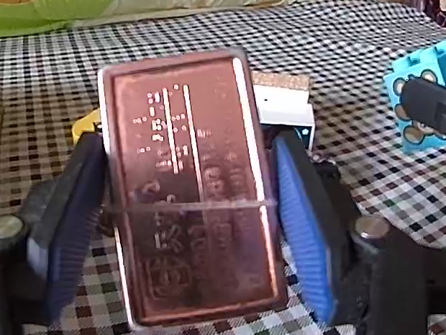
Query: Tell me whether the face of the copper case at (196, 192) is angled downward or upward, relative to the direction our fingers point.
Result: Up
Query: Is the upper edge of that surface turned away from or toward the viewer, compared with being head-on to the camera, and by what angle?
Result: Away by 1°
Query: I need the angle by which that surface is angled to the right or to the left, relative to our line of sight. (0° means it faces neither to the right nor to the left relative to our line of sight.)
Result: Right by 1°
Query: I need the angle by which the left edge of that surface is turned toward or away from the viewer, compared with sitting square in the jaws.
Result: Away by 1°
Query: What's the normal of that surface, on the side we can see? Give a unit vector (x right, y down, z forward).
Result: [0.07, -0.08, -0.99]
